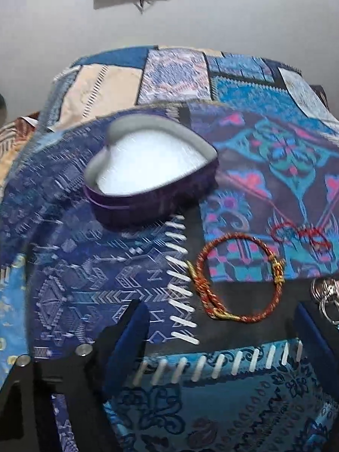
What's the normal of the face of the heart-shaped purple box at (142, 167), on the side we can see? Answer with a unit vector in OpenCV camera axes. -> (-0.04, -0.55, -0.83)
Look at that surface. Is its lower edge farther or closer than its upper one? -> closer
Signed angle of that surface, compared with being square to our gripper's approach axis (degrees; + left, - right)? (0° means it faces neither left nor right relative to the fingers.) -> -11
